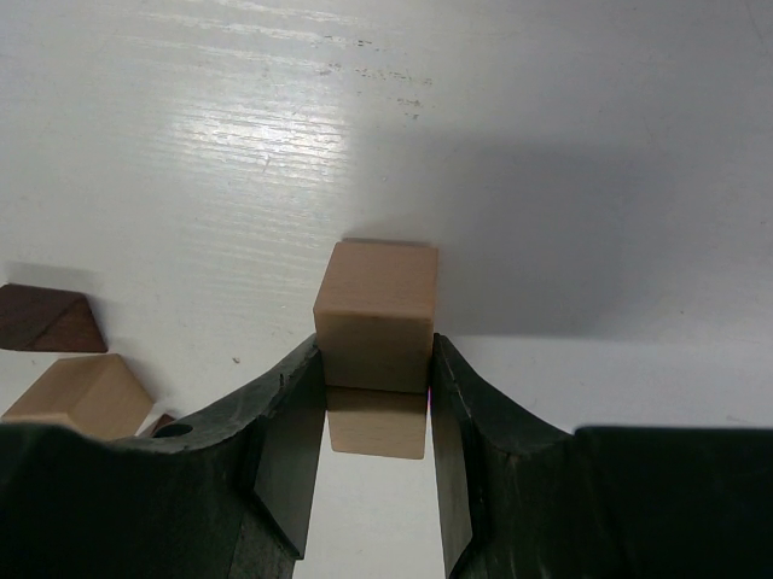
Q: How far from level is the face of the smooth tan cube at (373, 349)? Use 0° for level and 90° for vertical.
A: 2°
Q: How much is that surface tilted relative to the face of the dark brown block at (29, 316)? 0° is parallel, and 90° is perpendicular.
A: 87°
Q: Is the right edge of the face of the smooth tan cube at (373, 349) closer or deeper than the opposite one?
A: closer
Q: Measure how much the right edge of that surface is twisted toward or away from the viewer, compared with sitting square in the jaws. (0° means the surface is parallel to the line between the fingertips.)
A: 5° toward
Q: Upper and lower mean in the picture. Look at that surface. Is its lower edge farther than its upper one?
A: yes
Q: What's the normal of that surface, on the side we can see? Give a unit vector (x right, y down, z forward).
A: x=-0.12, y=0.61, z=-0.79
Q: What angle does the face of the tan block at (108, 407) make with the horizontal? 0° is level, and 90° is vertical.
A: 86°
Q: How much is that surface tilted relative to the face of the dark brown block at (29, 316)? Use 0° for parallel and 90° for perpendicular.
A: 73°
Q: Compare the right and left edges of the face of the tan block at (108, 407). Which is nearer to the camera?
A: left
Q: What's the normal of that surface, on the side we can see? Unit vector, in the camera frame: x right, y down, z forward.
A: x=0.95, y=-0.08, z=-0.29
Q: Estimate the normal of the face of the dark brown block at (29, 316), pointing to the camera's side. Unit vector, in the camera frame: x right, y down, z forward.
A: x=0.05, y=-0.76, z=-0.65
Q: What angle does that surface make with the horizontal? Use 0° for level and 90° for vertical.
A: 86°
